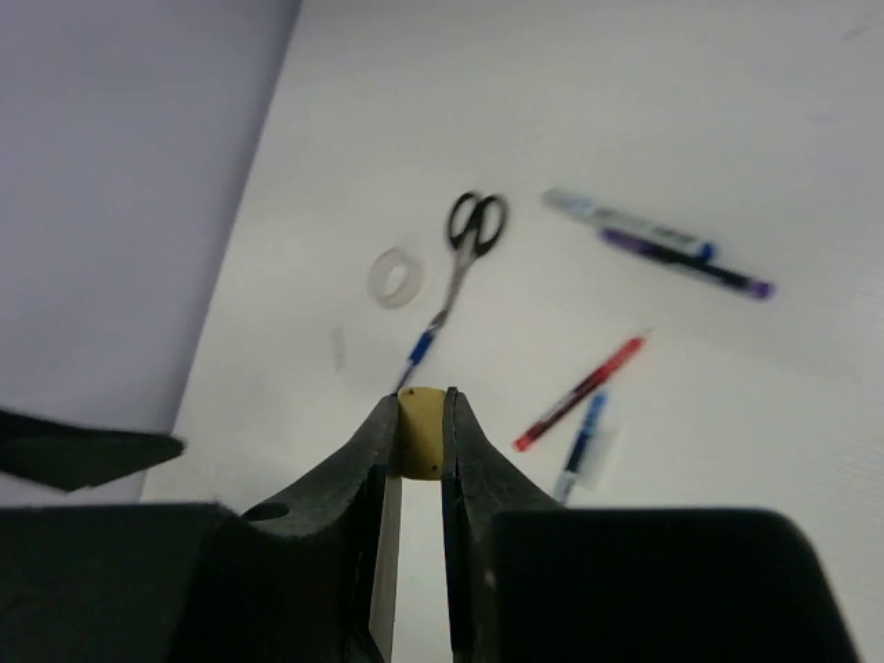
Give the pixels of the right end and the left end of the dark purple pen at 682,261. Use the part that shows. 772,294 and 599,231
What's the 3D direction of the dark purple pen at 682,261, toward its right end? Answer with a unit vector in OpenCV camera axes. x=0.62, y=0.41, z=-0.67
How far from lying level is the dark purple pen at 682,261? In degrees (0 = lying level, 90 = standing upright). 1°
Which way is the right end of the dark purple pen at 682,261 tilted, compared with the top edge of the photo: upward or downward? Down
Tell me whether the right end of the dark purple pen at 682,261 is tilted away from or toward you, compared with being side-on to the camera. Toward
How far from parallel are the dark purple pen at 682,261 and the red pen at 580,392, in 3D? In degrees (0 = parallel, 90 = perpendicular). 69°
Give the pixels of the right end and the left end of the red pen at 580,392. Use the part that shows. 647,333 and 516,448
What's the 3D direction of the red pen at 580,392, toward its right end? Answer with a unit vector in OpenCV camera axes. x=0.64, y=-0.68, z=-0.36
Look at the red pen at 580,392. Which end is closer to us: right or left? Right
